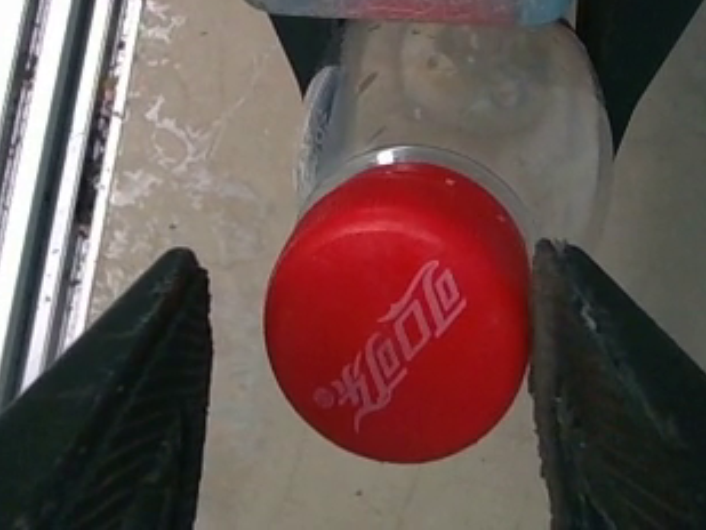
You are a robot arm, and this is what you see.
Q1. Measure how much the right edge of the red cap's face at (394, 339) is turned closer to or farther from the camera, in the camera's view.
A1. 8° closer to the camera

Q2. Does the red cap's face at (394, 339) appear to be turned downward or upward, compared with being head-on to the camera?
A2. downward

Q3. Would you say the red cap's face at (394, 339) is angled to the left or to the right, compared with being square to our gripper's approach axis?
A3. to the left

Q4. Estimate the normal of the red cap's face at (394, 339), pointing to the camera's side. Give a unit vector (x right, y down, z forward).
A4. [-0.16, 0.48, -0.86]

